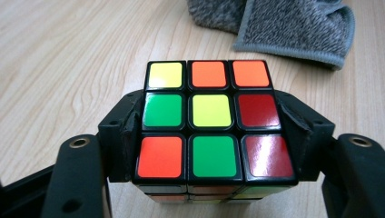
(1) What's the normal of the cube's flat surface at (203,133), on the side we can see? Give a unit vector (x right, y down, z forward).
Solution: [-0.05, -0.55, -0.84]
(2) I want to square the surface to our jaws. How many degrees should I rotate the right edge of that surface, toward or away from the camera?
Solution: Turn it away from the camera by 3 degrees.
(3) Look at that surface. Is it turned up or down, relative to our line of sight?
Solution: Up.
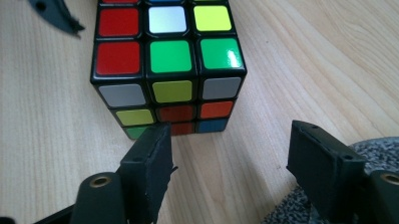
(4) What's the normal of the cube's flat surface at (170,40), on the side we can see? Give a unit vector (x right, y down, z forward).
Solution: [0.06, -0.43, -0.90]
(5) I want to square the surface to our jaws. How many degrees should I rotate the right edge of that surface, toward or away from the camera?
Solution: Turn it toward the camera by 6 degrees.
